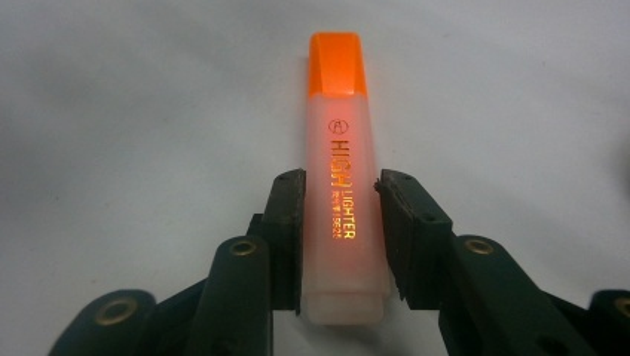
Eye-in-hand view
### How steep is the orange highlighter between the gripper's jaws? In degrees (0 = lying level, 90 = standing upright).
1 deg

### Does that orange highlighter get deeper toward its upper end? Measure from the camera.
yes

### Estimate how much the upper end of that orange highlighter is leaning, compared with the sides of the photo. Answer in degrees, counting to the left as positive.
2

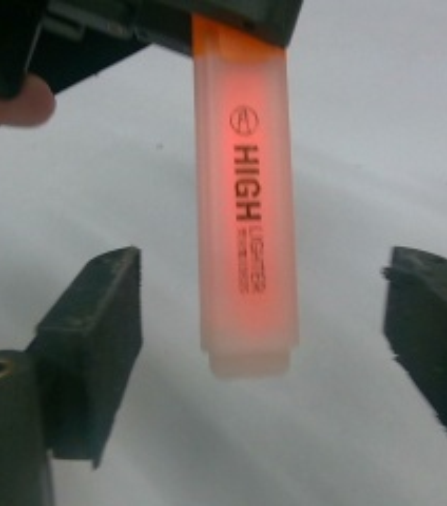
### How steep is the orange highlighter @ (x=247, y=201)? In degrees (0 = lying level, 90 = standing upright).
41 deg

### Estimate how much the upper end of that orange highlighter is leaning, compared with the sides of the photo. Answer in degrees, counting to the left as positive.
4

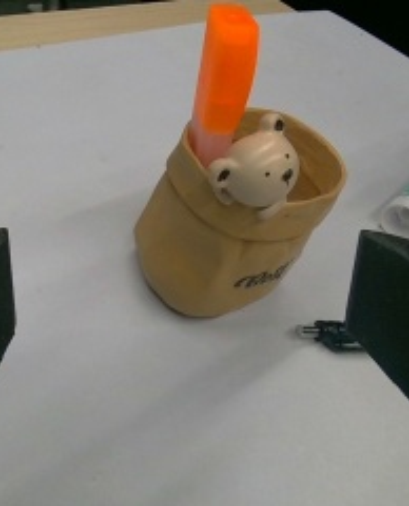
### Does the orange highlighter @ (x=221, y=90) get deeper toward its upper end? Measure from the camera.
no

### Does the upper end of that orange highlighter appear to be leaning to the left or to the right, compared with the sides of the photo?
right

